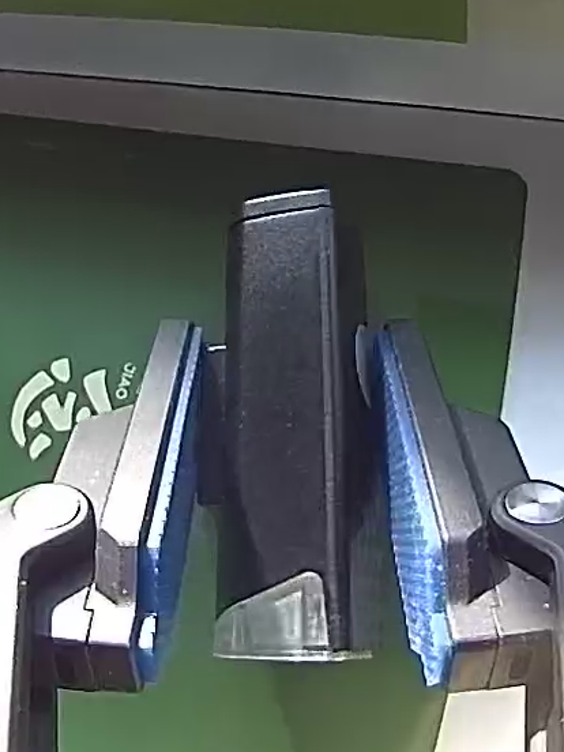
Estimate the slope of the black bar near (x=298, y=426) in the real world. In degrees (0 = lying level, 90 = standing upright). 1°
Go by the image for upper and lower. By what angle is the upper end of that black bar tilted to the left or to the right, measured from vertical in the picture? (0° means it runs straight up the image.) 1° to the right
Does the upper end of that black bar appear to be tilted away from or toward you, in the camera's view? away from me
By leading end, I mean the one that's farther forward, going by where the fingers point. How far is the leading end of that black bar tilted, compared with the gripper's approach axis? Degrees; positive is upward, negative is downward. 38
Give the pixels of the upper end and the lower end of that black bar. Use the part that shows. (x=301, y=187) and (x=293, y=662)
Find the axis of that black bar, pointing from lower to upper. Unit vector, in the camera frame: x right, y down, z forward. x=0.02, y=-0.93, z=0.36
